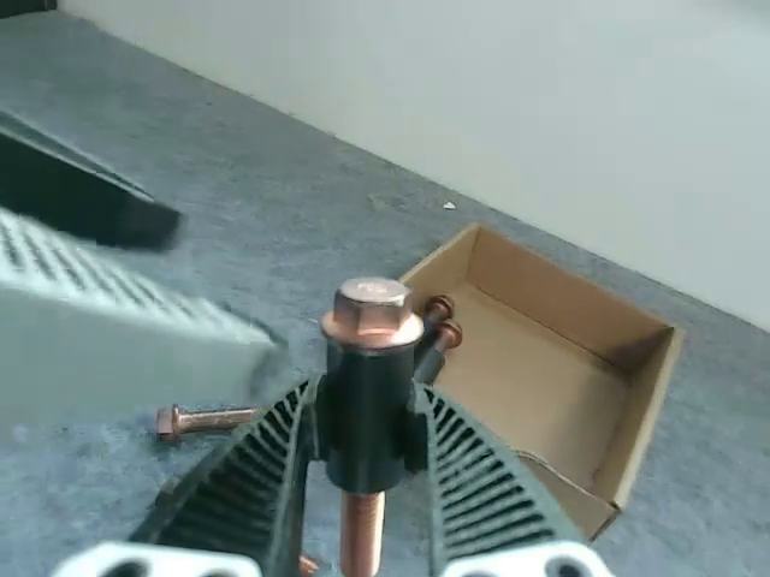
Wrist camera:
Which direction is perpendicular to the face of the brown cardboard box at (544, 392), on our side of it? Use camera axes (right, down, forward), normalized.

x=0.18, y=-0.76, z=-0.63

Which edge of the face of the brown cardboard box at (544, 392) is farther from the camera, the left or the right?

right

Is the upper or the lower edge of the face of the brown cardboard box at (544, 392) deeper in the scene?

upper

